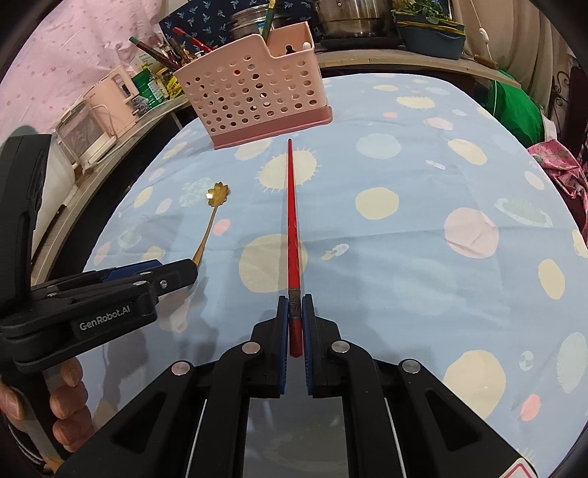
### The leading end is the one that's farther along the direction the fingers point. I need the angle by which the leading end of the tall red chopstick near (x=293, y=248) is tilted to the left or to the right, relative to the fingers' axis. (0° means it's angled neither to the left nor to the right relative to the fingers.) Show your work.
Ends: upper (x=290, y=139); lower (x=296, y=357)
Axis, lower to upper (right, down, forward): (-0.03, -0.74, 0.68)
Fingers: (0.00, -0.22, 0.98)
Result: 2° left

